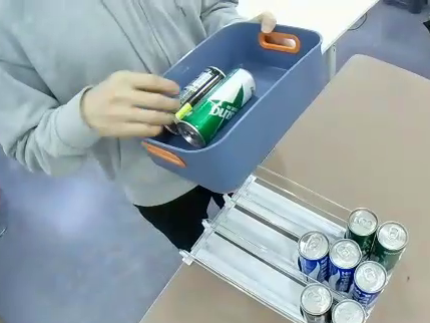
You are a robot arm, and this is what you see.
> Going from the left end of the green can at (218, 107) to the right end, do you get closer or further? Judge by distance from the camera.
further
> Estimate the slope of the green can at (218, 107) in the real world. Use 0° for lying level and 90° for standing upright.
3°
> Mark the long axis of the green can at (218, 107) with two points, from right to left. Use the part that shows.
(251, 75) and (186, 140)
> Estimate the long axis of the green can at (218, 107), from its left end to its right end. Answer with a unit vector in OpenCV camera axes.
[0.60, -0.69, 0.40]
